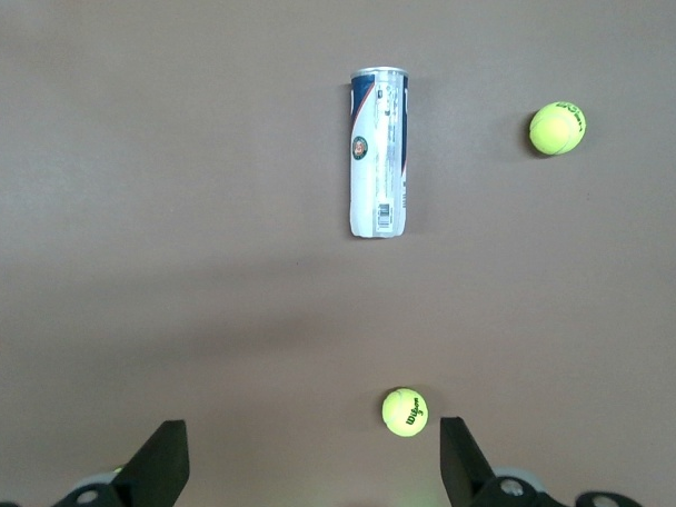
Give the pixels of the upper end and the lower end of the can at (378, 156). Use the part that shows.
(375, 67) and (380, 237)
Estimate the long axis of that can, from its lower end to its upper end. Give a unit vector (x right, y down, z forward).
(-0.05, -0.99, -0.14)
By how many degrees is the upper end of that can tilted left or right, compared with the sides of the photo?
2 degrees left
